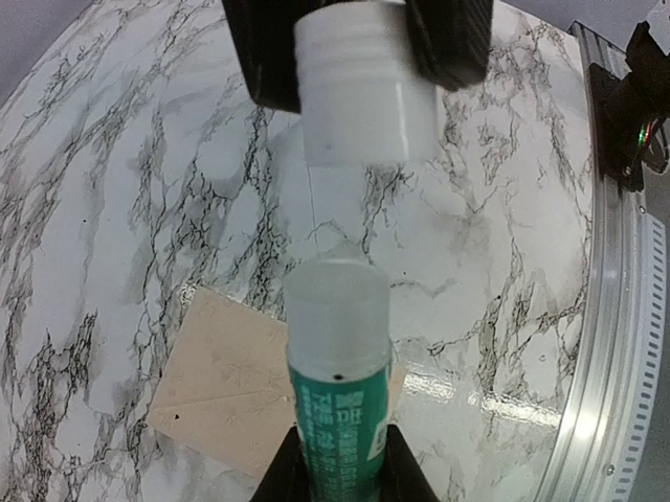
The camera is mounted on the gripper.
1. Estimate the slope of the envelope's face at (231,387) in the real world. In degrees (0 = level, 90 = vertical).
1°
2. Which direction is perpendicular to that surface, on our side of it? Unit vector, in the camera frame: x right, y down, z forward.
[0.04, -0.30, -0.95]
